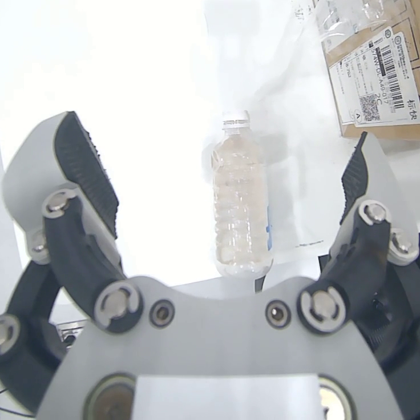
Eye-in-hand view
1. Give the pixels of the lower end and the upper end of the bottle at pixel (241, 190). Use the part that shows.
(250, 279) and (233, 111)
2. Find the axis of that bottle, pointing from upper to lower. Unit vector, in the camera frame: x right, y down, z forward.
[0.08, 1.00, 0.00]
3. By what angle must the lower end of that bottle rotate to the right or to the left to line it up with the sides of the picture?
turn it left by 6 degrees
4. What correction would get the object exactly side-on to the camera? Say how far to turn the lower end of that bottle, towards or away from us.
turn it away from us by 3 degrees
